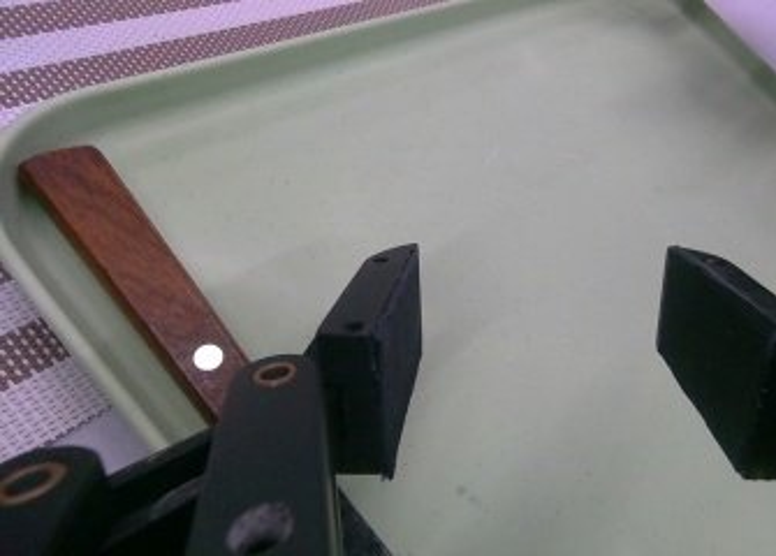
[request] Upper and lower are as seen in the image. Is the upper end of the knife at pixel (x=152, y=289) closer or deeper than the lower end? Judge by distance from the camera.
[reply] deeper
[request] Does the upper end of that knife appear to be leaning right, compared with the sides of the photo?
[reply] no
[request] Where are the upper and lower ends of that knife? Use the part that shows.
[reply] (x=52, y=151) and (x=236, y=406)
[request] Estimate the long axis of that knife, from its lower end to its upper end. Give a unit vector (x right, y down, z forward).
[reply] [-0.60, -0.77, 0.21]
